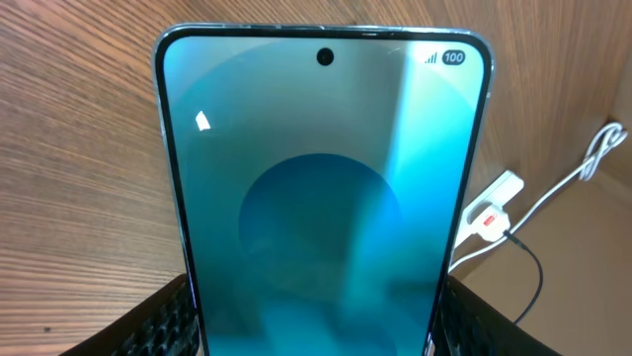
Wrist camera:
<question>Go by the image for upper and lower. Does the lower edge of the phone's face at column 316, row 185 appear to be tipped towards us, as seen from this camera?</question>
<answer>No.</answer>
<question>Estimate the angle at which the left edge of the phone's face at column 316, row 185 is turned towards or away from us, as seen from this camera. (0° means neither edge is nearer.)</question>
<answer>Towards by 1 degree.</answer>
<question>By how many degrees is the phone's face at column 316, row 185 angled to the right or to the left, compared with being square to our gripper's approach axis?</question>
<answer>Right by 1 degree.</answer>
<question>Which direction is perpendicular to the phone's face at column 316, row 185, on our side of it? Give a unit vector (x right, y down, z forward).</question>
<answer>[0.01, 0.37, -0.93]</answer>
